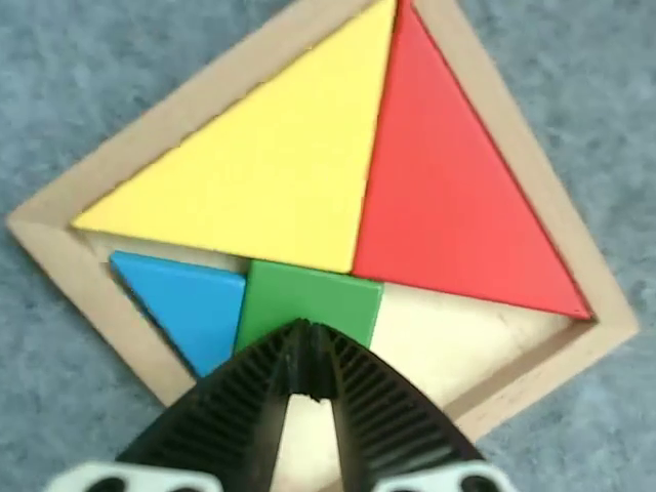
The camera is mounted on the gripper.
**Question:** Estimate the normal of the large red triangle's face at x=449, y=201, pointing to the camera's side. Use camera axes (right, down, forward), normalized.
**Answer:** x=0.05, y=0.17, z=-0.98

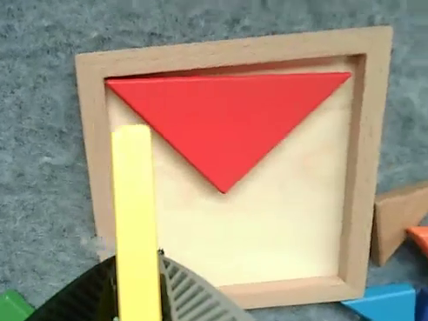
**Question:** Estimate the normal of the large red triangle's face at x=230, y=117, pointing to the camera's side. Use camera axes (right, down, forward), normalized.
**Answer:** x=0.15, y=0.18, z=-0.97

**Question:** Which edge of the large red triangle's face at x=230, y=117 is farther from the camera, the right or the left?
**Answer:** the right edge

